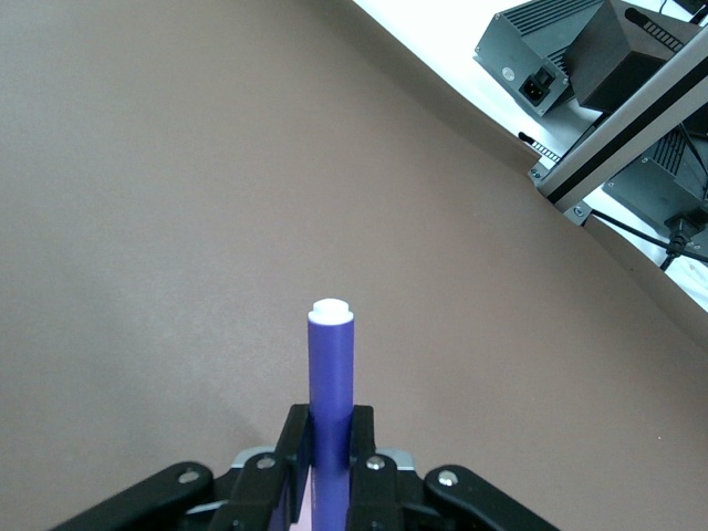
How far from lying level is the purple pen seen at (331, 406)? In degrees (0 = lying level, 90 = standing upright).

38°

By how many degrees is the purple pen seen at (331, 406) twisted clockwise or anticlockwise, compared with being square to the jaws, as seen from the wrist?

2° clockwise

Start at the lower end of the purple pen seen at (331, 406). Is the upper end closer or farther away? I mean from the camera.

closer

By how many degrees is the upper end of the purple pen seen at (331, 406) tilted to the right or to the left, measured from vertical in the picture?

0°

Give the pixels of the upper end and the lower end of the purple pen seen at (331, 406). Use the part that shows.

(331, 299) and (330, 530)

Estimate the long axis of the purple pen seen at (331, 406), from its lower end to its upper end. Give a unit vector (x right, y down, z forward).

(0.02, -0.97, -0.23)

